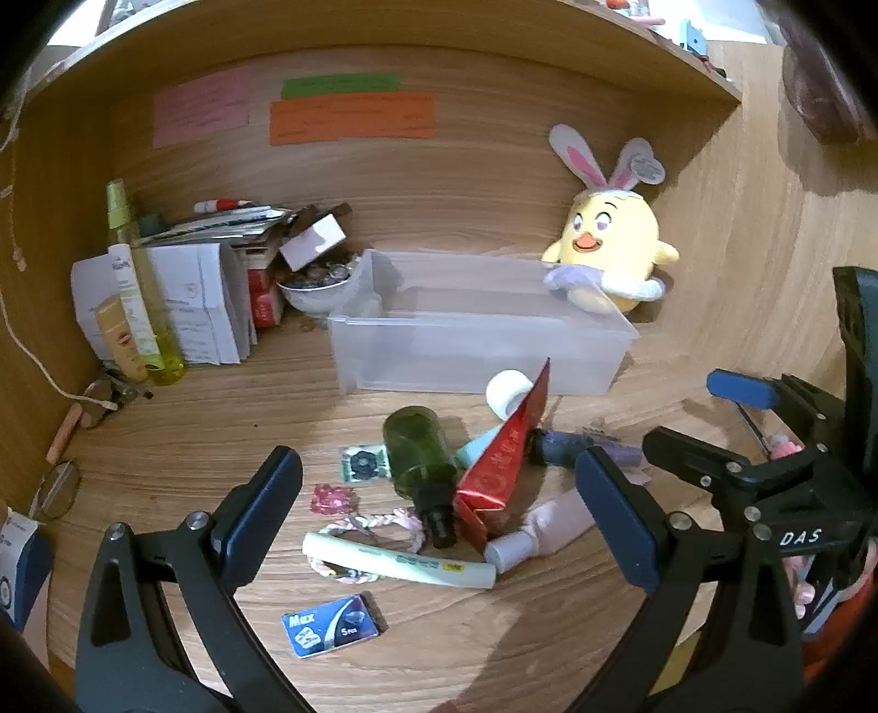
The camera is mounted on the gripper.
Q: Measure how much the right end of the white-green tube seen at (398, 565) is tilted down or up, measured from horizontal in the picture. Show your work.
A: Ends: right (495, 577); left (303, 541)
Result: down by 11 degrees
